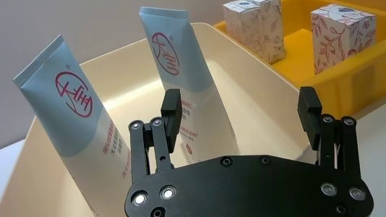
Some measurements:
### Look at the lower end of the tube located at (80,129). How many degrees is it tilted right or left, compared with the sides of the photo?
28° right.

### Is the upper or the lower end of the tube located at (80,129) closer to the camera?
Upper.

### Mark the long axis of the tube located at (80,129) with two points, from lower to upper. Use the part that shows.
(125,214) and (35,44)

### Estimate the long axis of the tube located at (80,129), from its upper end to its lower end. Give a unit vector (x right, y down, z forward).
(0.35, 0.84, 0.41)

